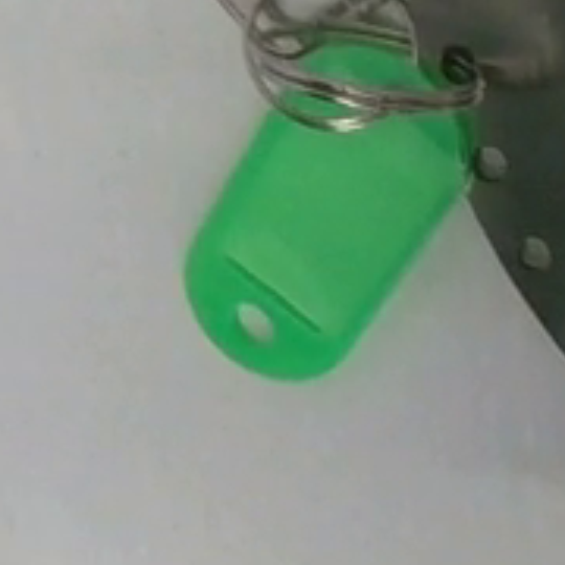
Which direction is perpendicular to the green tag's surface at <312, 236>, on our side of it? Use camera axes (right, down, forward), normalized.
x=-0.48, y=0.36, z=-0.80

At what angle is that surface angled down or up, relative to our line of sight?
Down by 22°

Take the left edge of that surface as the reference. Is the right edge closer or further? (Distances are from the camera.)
Closer

